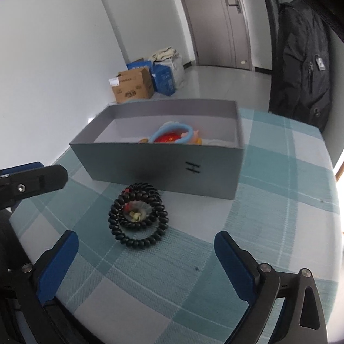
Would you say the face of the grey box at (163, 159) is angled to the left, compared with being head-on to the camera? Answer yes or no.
Yes
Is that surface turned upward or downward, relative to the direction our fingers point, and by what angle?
39 degrees downward
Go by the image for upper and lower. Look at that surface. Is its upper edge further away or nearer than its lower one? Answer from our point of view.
Nearer
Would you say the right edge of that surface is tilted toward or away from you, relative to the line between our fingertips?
Toward me
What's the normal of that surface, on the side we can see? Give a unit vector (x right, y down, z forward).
x=-0.27, y=0.71, z=-0.65
